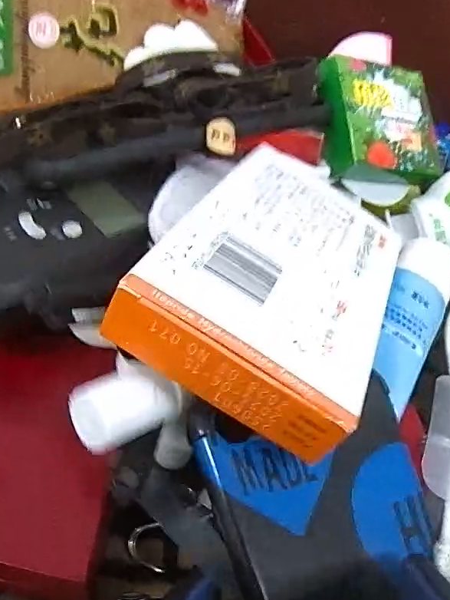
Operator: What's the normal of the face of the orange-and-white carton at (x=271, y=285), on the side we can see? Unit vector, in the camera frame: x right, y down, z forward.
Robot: (0.45, -0.61, -0.65)
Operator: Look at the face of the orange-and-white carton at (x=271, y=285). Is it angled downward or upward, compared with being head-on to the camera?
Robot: Upward
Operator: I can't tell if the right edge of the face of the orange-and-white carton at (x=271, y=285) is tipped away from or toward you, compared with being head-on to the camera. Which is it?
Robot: Away from me
